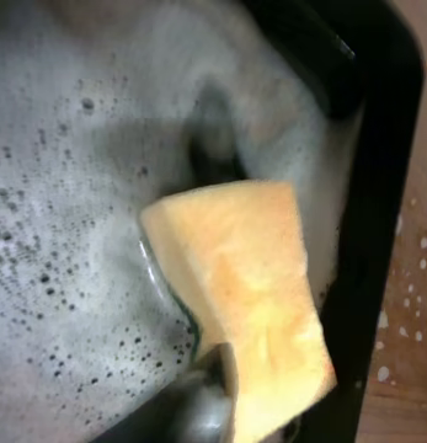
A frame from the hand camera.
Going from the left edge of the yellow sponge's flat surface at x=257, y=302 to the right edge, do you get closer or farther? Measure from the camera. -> farther
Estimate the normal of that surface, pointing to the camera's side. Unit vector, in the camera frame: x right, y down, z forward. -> x=0.41, y=-0.13, z=-0.90
